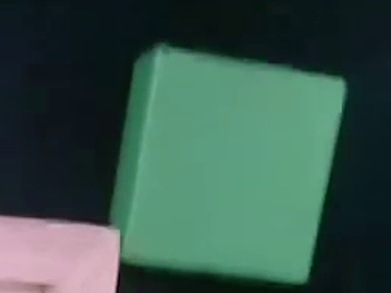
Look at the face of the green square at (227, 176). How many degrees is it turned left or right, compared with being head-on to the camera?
32° right
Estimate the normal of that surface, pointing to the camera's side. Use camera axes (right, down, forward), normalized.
x=0.49, y=-0.05, z=-0.87
